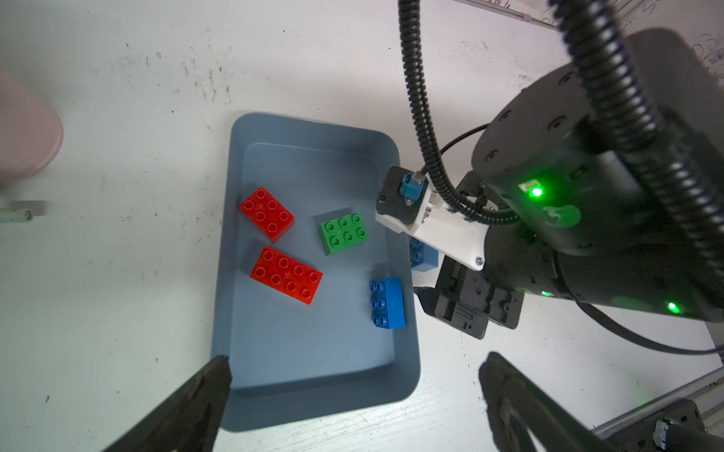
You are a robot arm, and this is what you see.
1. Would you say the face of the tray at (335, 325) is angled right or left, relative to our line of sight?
Right
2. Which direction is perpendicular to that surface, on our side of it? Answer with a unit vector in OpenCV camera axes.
[0.32, -0.27, -0.91]
